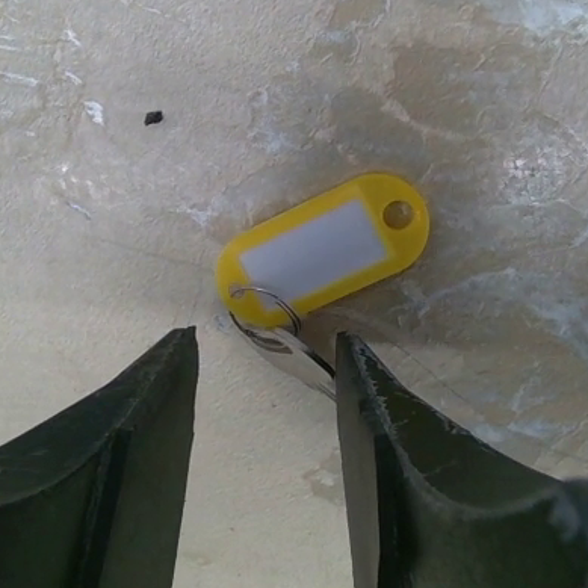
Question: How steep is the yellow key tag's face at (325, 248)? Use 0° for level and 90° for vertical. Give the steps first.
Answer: Normal (right, down, forward): (-0.13, 0.36, -0.93)
Up: (-0.20, 0.54, -0.82)
Result: 13 degrees.

